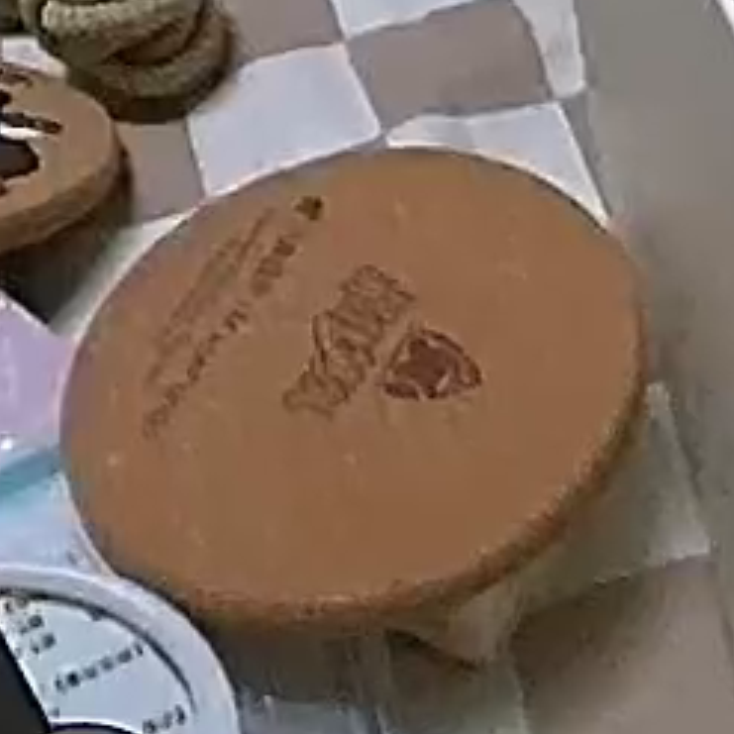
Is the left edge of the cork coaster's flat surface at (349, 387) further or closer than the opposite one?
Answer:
further
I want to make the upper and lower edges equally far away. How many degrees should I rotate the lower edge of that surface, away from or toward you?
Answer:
turn it away from me by 41°
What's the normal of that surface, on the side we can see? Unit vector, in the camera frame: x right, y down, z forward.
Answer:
(-0.16, -0.66, -0.74)
